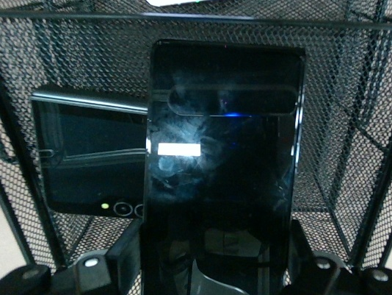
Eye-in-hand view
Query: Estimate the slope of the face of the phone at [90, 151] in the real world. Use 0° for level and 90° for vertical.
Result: 1°
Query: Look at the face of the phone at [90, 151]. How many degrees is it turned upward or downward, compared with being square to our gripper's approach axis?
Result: 19° down
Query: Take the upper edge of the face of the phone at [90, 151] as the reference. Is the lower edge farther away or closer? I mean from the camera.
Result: farther away
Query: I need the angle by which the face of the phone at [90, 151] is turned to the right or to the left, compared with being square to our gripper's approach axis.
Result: 3° right
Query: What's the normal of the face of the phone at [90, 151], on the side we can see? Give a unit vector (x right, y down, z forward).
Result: [-0.07, 0.49, -0.87]
